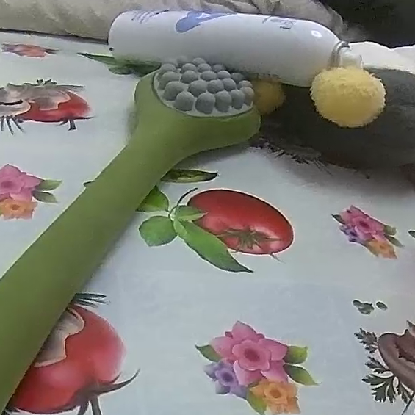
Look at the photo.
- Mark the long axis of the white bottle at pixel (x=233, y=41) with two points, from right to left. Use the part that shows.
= (x=356, y=64) and (x=109, y=31)
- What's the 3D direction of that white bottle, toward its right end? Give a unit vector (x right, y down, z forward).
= [0.84, 0.26, -0.47]
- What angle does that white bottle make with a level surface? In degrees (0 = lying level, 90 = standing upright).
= 17 degrees
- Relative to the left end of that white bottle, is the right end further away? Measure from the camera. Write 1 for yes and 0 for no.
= 0
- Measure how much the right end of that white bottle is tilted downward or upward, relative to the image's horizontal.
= 7 degrees down
